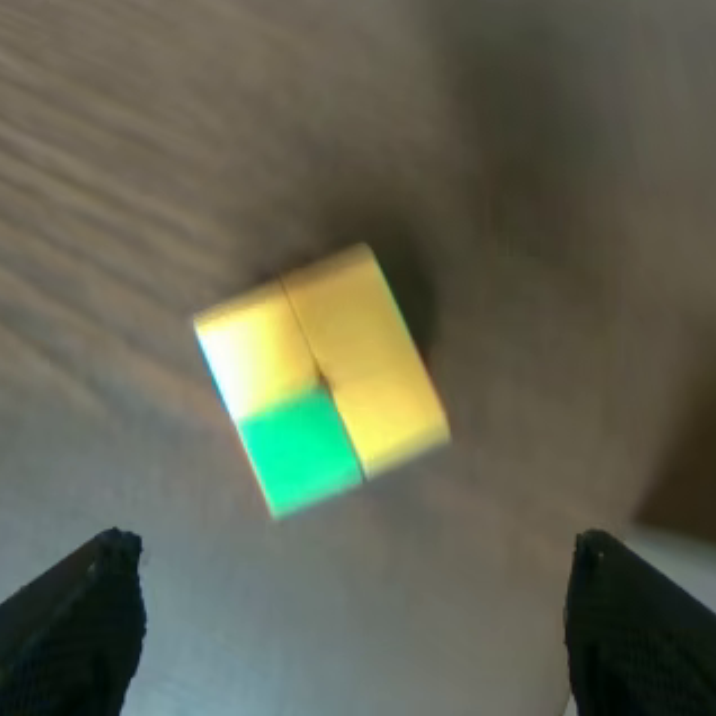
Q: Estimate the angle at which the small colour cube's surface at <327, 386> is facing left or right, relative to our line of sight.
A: 4 degrees right
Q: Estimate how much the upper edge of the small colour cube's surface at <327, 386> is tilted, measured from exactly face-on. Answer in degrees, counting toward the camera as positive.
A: -3
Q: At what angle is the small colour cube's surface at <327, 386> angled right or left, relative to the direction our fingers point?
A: 6 degrees right
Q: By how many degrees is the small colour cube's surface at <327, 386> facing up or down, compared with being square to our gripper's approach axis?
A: 35 degrees up
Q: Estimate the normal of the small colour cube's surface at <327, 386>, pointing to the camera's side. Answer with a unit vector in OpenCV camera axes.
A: x=0.11, y=-0.09, z=-0.99
